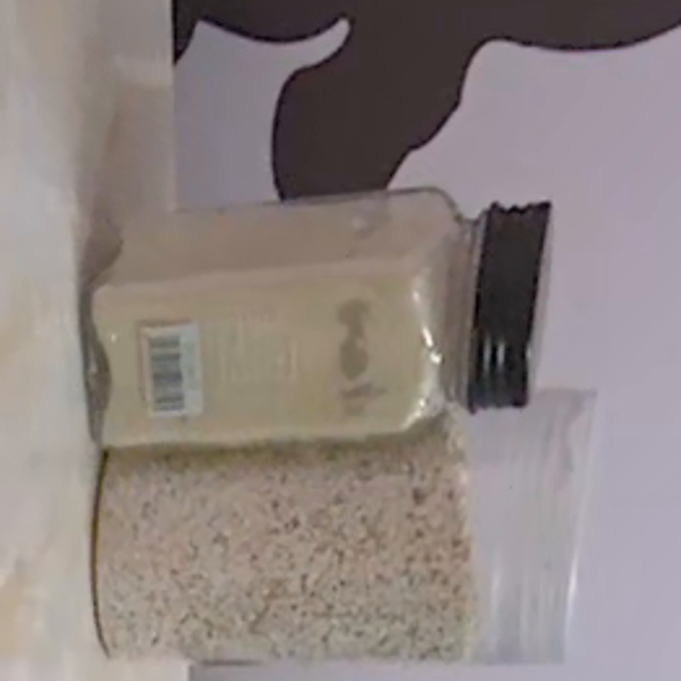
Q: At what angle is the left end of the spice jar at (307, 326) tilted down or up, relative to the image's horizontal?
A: 4° down
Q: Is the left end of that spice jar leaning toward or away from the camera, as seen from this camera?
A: Away
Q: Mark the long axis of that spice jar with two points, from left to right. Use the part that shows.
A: (89, 342) and (540, 309)
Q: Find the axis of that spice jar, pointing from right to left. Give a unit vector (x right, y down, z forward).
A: (-0.99, -0.01, 0.15)
